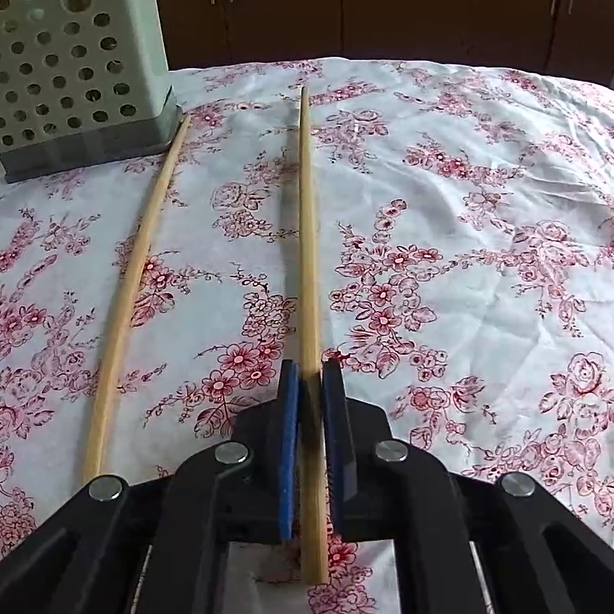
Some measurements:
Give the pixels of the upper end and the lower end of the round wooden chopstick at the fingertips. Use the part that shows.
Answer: (304,86) and (316,584)
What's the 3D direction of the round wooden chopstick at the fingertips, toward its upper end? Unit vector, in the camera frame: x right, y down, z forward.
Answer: (-0.02, -0.81, 0.58)
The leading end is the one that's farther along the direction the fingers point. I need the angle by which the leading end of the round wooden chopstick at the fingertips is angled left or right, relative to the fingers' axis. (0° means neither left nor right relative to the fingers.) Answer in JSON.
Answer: {"direction": "left", "degrees": 2}
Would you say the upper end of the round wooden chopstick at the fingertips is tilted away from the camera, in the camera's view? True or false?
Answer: True.
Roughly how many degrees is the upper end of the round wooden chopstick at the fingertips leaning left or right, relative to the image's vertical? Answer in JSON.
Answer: {"direction": "left", "degrees": 1}
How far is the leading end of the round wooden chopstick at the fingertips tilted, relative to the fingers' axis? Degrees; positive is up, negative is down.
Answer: 34
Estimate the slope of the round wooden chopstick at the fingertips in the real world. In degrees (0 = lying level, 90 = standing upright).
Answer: 0 deg.
